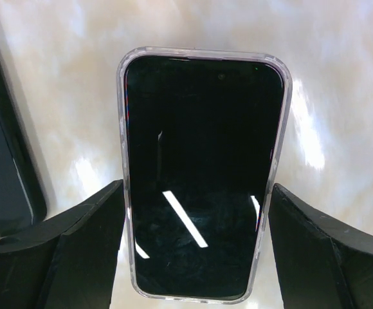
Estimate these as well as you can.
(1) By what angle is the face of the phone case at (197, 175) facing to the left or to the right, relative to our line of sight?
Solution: left by 4 degrees
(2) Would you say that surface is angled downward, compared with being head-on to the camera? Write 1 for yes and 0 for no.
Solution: 1
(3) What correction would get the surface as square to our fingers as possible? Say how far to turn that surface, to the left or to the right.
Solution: turn it right by 4 degrees
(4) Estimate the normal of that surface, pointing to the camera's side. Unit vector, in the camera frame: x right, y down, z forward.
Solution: [-0.10, 0.42, -0.90]
